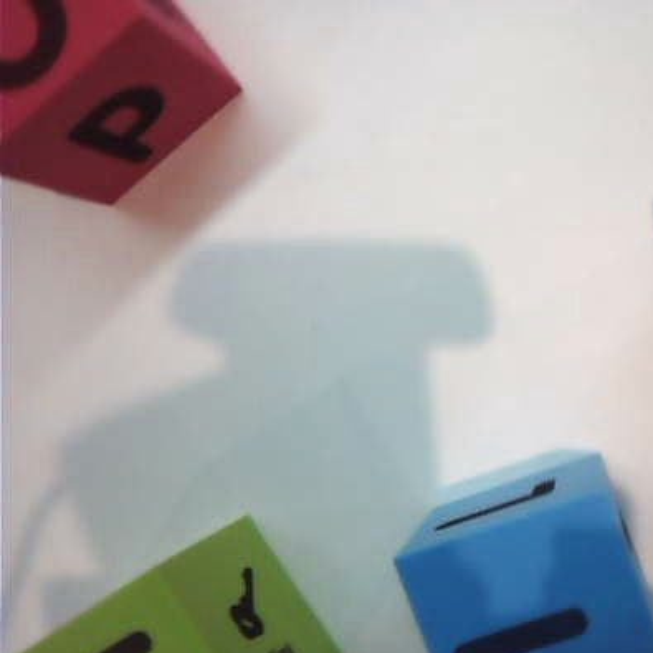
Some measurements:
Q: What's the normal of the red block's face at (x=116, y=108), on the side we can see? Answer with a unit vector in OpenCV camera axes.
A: [0.59, 0.78, -0.22]
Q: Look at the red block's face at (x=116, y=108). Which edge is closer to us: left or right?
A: the left edge
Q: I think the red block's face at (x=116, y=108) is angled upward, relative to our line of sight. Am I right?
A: no
